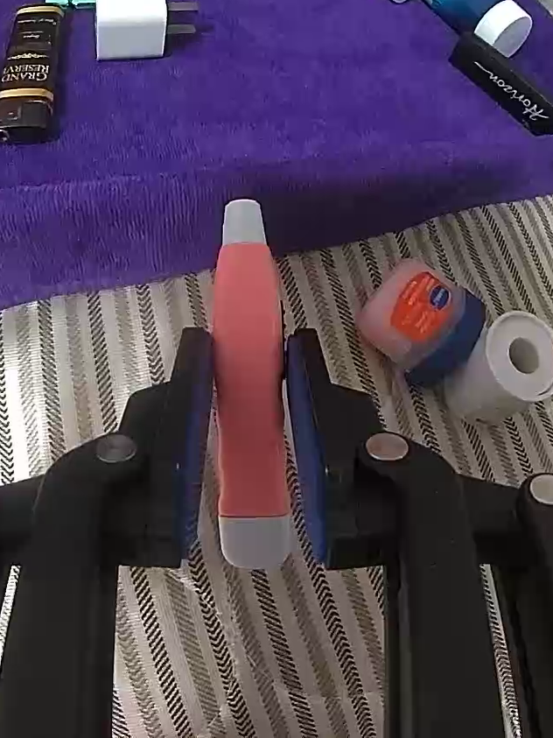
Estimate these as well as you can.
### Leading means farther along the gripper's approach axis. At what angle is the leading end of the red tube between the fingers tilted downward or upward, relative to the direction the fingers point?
48 deg up

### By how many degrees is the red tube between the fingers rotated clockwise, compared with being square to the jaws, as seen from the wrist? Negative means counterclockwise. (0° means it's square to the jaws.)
-2

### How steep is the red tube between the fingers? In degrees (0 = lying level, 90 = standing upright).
9 deg

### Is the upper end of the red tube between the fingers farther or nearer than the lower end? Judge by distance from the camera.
farther

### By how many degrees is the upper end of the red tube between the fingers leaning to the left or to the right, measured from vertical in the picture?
2 deg left

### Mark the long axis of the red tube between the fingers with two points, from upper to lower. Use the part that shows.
(243, 199) and (255, 570)

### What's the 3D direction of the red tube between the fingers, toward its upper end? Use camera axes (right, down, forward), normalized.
x=-0.05, y=-0.99, z=0.16

